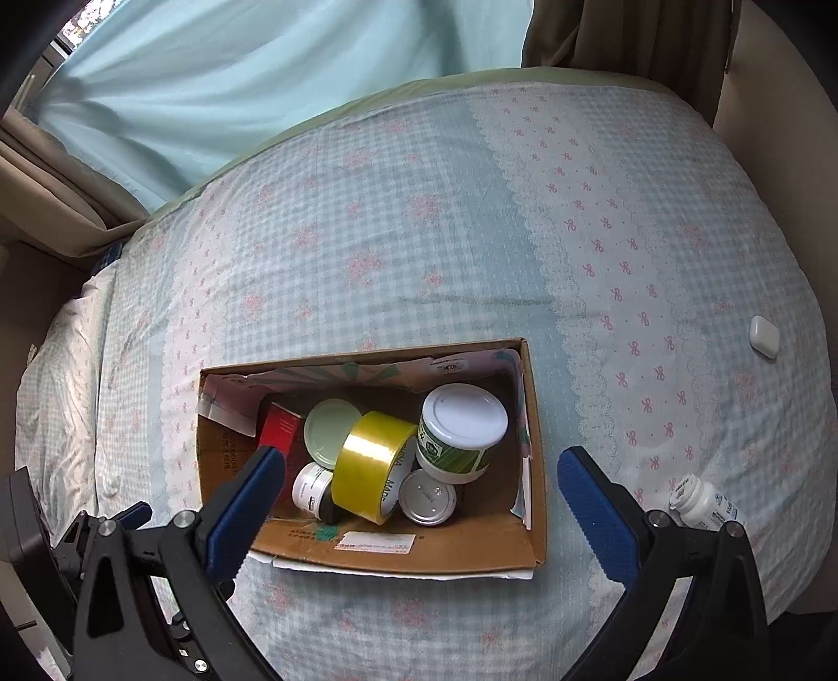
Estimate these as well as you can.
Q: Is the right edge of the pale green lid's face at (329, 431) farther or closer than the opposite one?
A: Closer.
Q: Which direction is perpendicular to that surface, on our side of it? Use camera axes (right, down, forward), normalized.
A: [-0.22, -0.28, -0.93]
